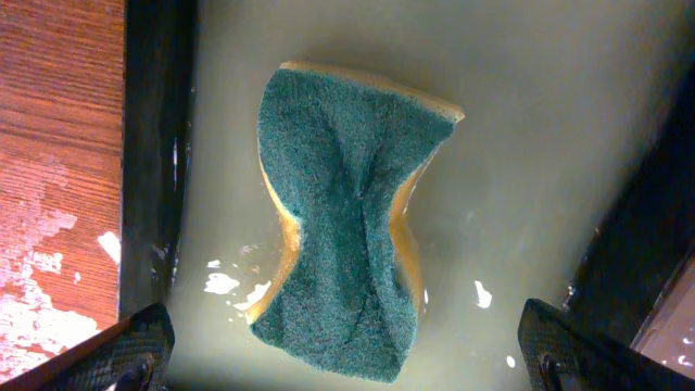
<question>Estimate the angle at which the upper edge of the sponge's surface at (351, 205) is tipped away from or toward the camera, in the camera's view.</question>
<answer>15° toward.</answer>
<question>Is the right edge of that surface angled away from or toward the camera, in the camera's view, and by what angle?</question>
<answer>1° away.</answer>
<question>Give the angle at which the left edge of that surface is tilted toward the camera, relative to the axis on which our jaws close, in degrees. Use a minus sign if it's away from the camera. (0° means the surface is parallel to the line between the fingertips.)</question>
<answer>1</answer>
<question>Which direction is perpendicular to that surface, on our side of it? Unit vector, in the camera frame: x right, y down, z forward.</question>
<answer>[0.01, 0.23, -0.97]</answer>
